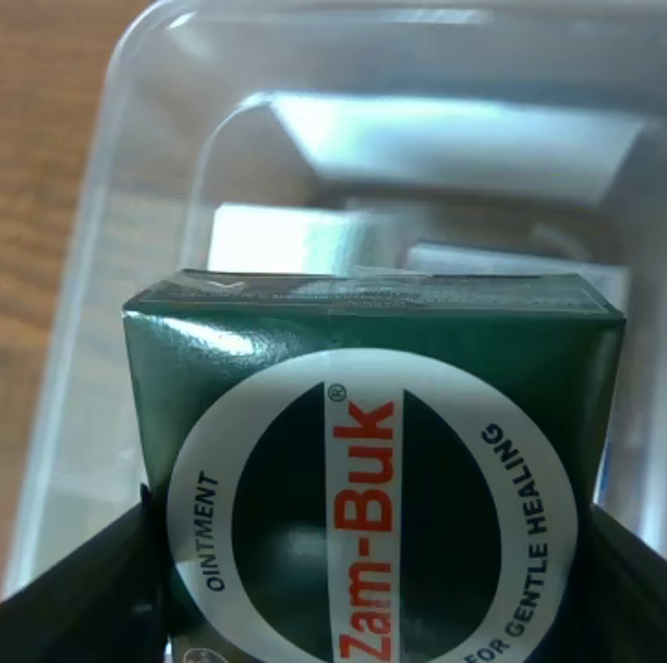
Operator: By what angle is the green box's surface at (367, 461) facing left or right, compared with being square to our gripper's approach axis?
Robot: left by 4°
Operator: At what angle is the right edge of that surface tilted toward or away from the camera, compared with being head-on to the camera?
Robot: toward by 5°
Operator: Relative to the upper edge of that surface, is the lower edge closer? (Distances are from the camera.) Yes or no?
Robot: no
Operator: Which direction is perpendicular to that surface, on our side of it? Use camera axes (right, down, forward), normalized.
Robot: [-0.14, 0.23, -0.96]
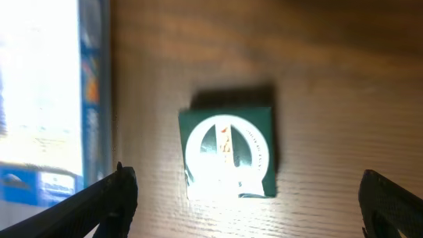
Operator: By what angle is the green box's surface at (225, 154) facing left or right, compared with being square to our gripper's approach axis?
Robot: left by 6°
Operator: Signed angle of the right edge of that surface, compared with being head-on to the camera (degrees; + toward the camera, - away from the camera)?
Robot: 11
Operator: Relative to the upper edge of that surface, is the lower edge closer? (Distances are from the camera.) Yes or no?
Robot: no
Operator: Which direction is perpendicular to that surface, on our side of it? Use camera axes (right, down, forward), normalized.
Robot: [-0.24, 0.21, -0.95]
